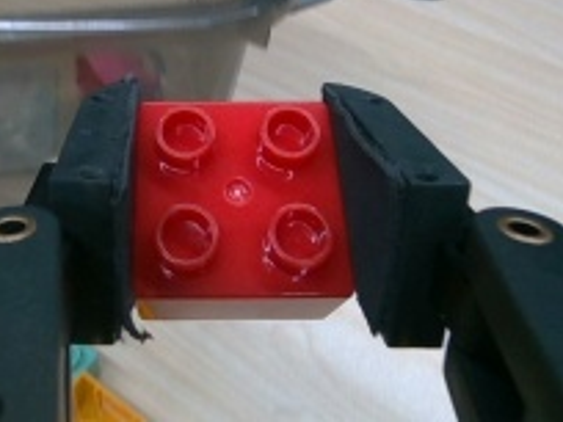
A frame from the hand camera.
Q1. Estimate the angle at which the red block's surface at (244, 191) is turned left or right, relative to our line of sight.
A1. right by 5°

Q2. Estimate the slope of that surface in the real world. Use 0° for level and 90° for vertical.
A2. 18°

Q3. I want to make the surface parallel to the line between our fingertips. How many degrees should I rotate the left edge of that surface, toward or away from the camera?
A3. turn it toward the camera by 2°

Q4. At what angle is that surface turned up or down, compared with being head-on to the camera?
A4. up by 17°

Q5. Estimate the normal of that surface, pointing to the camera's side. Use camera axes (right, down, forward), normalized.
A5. (0.13, -0.26, -0.96)

